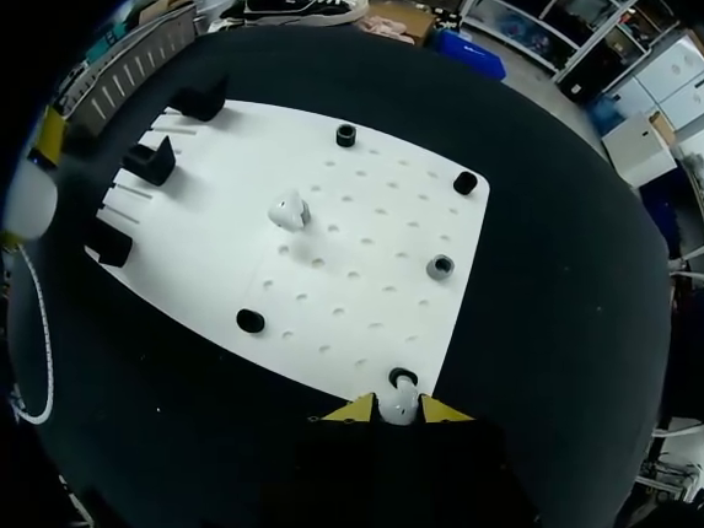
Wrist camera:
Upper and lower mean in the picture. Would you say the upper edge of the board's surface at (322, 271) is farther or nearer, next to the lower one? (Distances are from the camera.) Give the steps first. Normal (right, down, forward): [0.03, -0.26, -0.96]
Result: farther
